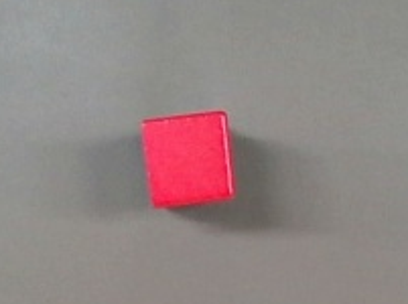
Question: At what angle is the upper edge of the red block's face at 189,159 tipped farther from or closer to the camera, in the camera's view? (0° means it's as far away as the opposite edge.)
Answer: 2 deg closer.

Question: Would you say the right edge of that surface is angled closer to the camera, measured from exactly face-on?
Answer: Yes.

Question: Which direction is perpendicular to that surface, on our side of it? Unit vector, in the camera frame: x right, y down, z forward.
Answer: [-0.18, 0.02, -0.98]

